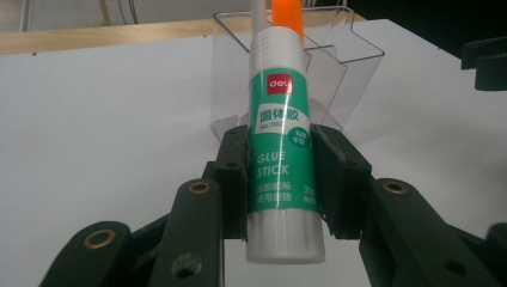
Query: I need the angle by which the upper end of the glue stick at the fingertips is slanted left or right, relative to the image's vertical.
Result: Left by 2°
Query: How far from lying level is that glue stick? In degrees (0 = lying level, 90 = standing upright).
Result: 17°
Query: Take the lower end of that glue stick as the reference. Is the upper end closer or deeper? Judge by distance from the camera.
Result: Deeper
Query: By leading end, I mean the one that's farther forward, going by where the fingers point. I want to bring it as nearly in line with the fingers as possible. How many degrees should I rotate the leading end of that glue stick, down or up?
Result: Turn it down by 46°
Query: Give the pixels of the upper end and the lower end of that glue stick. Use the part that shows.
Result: (277, 27) and (284, 263)
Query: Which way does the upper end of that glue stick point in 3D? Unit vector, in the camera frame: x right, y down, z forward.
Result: x=0.02, y=-0.90, z=0.45
